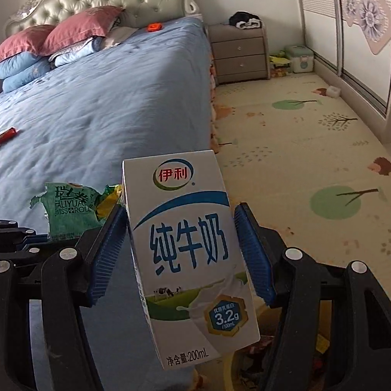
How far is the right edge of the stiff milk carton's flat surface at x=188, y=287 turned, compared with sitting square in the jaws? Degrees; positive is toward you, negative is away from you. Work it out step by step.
Normal (right, down, forward): (0.18, -0.22, -0.96)
Line between the fingertips: (1.00, 0.00, 0.08)
Result: -6

